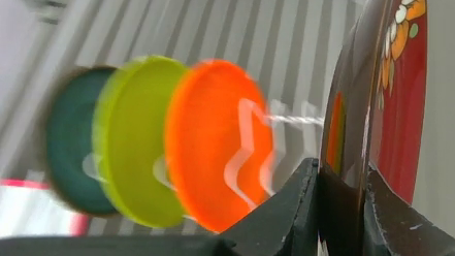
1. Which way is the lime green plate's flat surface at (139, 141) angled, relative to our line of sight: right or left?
right
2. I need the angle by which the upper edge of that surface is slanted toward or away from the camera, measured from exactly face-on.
away by 6 degrees
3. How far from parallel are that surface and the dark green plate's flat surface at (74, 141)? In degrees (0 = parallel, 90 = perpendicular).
4 degrees
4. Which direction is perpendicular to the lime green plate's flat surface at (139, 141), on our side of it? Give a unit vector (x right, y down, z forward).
(0.84, -0.09, -0.54)
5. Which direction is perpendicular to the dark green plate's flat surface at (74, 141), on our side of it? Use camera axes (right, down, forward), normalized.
(0.80, -0.14, -0.58)
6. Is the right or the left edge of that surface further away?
right
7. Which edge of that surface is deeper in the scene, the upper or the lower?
upper
